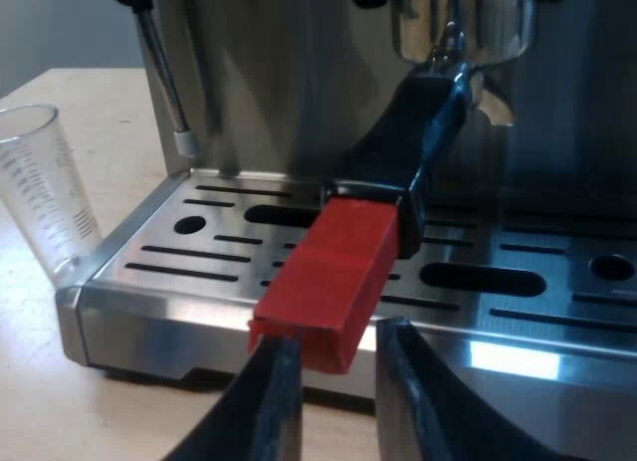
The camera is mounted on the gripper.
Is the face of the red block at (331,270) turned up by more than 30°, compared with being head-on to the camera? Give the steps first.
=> Normal (right, down, forward): [-0.14, -0.80, -0.58]
Result: yes
